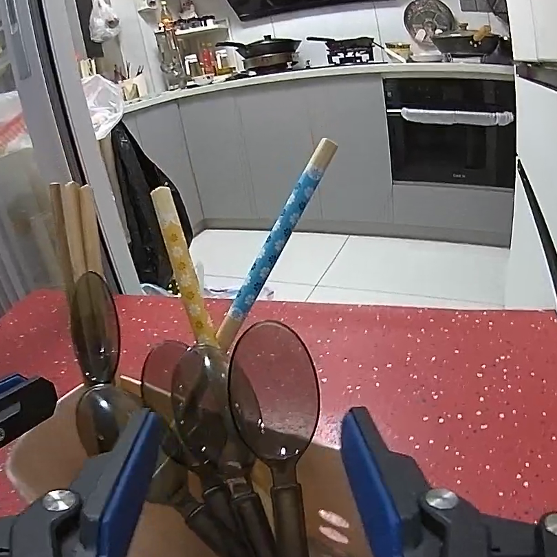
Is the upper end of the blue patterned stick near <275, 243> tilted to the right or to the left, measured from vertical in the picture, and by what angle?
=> 28° right.
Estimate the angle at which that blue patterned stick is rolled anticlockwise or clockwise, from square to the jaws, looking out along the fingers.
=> 28° clockwise.
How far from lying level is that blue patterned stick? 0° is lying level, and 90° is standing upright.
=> 45°.
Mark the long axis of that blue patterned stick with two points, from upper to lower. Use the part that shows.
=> <330, 140> and <219, 347>
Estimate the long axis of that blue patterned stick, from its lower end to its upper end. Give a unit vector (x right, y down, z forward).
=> (0.47, -0.88, 0.01)
